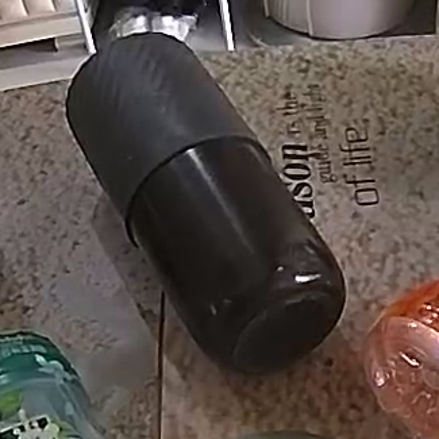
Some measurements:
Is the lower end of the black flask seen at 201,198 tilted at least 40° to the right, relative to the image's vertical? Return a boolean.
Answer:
false
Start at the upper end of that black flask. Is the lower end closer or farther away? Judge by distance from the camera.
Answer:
closer
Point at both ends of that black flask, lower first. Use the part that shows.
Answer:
298,361 and 105,35
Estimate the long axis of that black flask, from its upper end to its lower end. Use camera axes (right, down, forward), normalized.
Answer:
(0.43, 0.72, -0.55)
